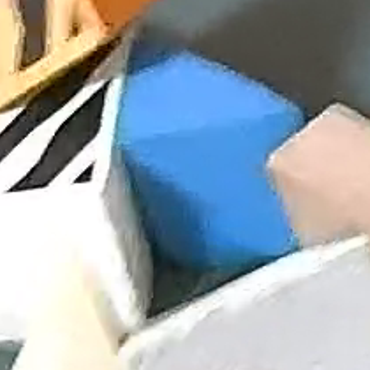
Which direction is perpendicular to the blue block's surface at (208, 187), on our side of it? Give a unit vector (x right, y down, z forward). x=-0.16, y=0.68, z=-0.72
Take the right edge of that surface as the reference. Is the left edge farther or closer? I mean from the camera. farther
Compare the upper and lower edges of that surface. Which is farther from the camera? the lower edge
